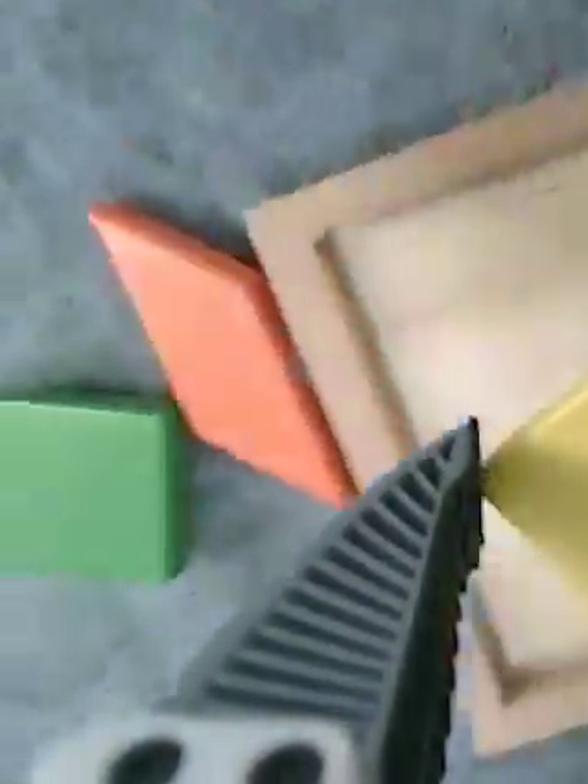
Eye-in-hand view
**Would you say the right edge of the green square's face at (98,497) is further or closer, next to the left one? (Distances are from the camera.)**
closer

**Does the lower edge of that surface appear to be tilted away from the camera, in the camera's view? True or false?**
true

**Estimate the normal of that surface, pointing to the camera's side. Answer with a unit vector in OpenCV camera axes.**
(-0.30, 0.25, -0.92)

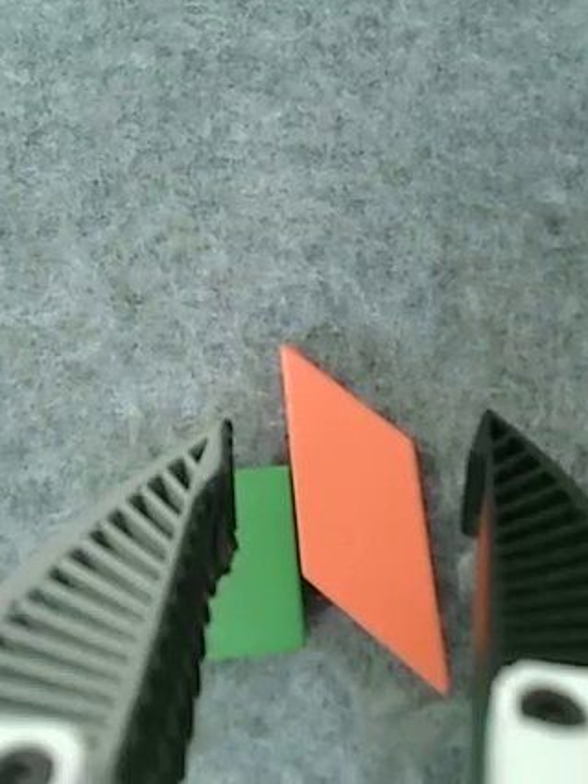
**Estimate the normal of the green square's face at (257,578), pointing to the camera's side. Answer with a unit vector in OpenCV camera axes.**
(-0.02, -0.20, -0.98)

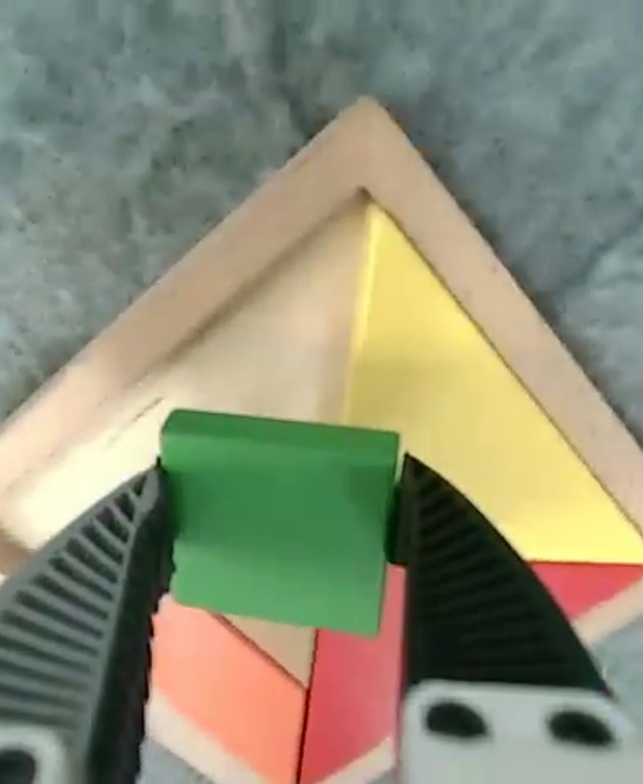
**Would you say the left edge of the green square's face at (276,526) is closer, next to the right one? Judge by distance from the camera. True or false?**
false

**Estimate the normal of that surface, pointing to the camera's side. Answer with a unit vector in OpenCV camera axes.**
(-0.14, 0.41, -0.90)

